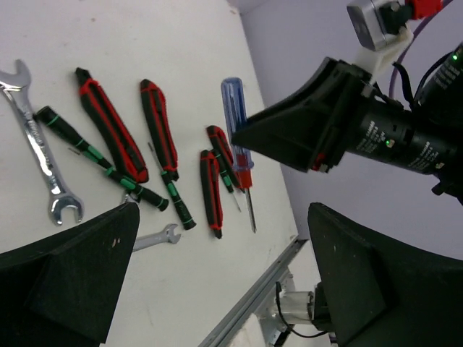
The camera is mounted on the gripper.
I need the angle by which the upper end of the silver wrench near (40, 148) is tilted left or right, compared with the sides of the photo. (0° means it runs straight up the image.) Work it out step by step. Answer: Ends: upper (2, 60); lower (73, 224)
Result: left by 23°
